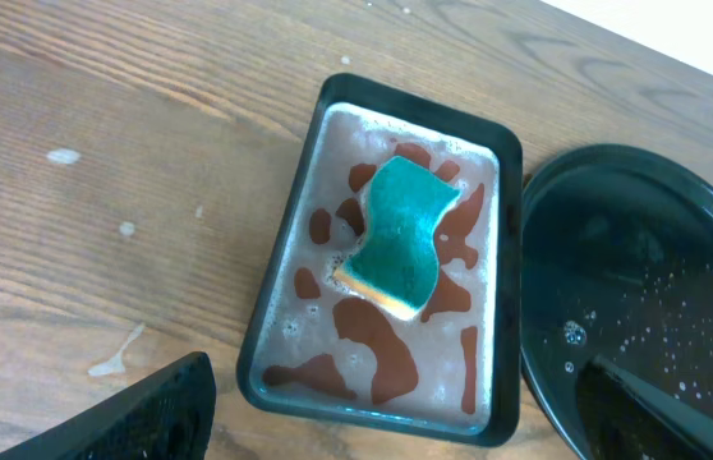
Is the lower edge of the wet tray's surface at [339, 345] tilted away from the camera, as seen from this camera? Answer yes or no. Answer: No
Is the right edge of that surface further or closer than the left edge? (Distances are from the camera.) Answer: Further
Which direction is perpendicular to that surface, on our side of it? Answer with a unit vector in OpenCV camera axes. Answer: x=0.21, y=-0.39, z=-0.89
